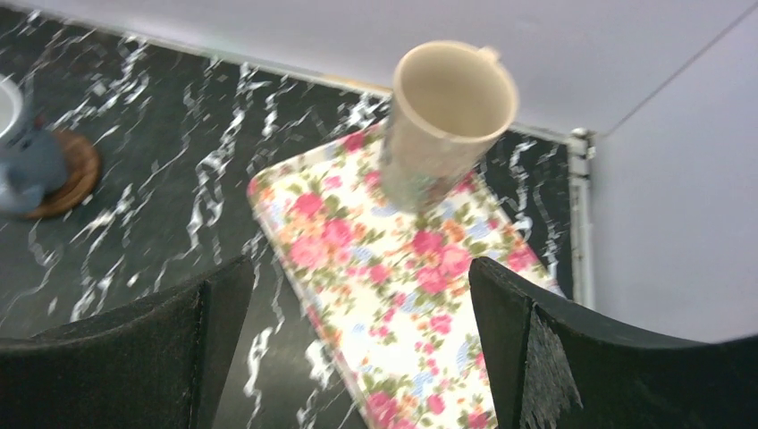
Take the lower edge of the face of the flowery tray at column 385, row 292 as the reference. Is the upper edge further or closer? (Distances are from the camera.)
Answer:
Further.
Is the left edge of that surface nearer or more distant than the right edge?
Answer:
Nearer.
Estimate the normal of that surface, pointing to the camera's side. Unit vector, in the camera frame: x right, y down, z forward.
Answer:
(0.15, -0.40, -0.90)
